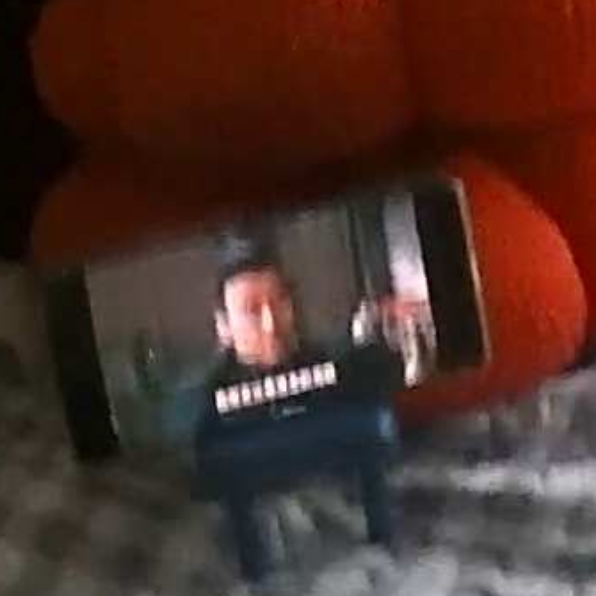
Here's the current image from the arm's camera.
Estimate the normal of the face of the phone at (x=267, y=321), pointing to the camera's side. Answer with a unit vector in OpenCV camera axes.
[0.06, -0.01, -1.00]
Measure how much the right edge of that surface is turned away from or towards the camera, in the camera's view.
2° away from the camera
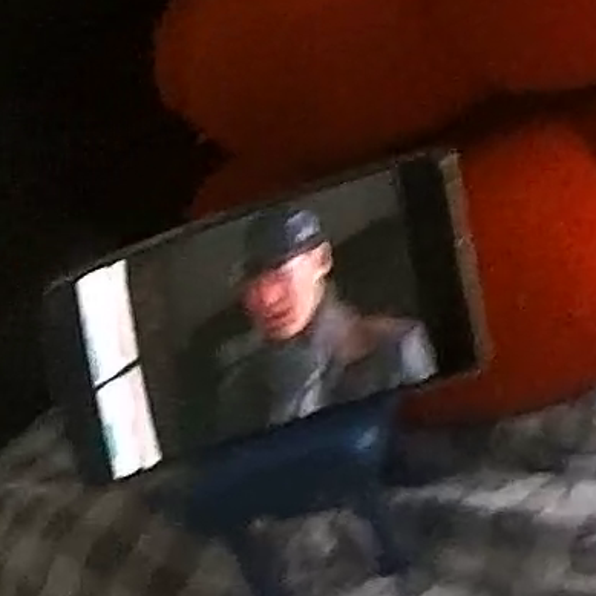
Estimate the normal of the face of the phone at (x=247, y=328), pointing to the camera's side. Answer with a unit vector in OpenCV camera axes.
[-0.24, -0.03, -0.97]
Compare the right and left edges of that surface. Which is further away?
the left edge
